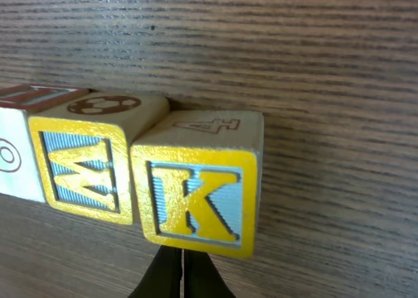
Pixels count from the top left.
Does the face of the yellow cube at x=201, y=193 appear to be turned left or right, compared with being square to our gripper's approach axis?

Left.

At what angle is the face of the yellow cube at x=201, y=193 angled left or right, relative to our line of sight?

15 deg left.

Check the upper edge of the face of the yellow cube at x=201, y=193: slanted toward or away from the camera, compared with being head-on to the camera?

Toward the camera.

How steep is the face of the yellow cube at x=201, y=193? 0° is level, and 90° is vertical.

2 deg.

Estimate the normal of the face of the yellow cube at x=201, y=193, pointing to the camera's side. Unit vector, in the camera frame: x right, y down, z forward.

(-0.19, 0.37, -0.91)

